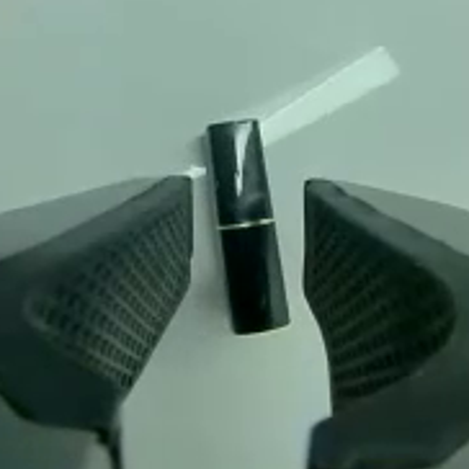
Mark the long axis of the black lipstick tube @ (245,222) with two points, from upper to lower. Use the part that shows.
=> (231,120) and (262,332)
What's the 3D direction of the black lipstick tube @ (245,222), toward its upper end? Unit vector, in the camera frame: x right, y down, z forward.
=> [-0.14, -0.97, -0.18]
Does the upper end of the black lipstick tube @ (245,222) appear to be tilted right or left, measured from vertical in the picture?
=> left
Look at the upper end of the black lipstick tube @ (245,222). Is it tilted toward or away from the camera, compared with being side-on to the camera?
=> toward
